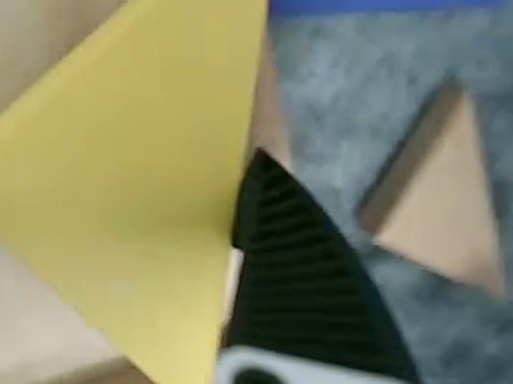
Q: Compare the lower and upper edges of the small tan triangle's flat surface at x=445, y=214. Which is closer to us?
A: upper
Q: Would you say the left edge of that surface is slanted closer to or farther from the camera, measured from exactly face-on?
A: closer
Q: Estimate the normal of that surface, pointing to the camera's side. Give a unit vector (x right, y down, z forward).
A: (0.40, 0.34, -0.85)
